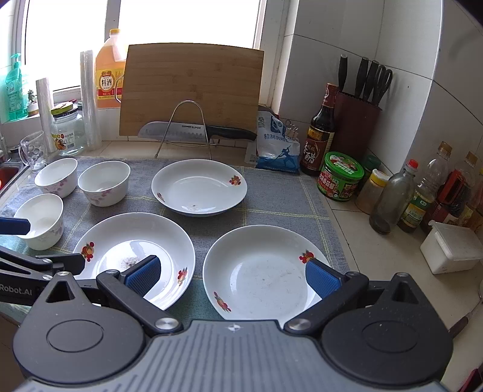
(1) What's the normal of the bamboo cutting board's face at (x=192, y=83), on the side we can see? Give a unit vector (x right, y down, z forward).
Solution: x=0.14, y=0.32, z=-0.94
